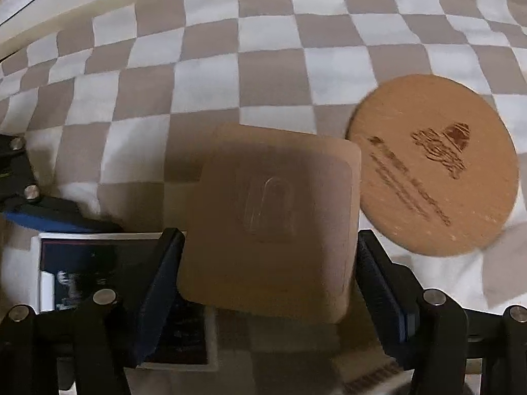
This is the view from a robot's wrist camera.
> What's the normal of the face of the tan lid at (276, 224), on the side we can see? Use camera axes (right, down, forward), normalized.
(-0.05, -0.31, -0.95)
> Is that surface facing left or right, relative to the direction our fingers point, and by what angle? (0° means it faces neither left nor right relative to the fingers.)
left by 3°
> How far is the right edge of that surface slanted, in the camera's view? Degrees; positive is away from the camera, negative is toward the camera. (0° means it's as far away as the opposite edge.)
-1
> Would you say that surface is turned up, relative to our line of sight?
yes
